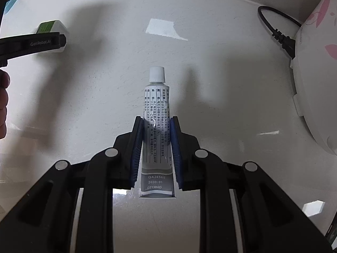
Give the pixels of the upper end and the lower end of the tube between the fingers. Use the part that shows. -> (157,66) and (156,198)
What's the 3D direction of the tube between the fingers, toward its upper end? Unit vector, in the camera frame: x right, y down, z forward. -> [-0.01, -1.00, 0.04]
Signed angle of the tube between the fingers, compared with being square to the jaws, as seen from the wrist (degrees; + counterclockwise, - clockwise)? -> 0
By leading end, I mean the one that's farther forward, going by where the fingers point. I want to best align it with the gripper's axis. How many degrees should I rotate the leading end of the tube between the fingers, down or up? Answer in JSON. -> {"turn": "down", "degrees": 58}
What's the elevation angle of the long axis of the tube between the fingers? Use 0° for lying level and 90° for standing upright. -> 3 degrees.
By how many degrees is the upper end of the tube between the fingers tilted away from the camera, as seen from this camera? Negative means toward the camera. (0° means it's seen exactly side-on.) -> 0
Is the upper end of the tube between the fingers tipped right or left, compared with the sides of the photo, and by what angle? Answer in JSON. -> {"direction": "none", "degrees": 0}
